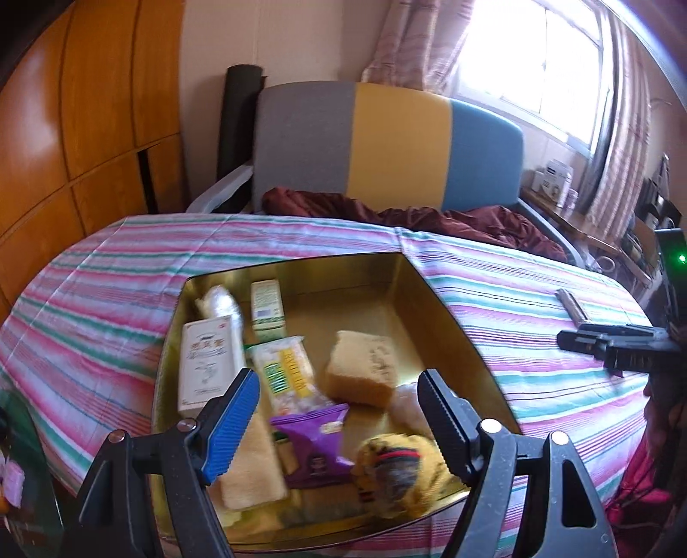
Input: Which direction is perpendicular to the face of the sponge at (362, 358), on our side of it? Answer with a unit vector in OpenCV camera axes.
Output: x=0.18, y=-0.88, z=-0.45
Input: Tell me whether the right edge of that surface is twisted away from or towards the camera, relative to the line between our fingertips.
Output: Away from the camera
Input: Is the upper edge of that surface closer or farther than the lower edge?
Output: Farther
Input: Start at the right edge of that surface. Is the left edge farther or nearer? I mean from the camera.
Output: Nearer
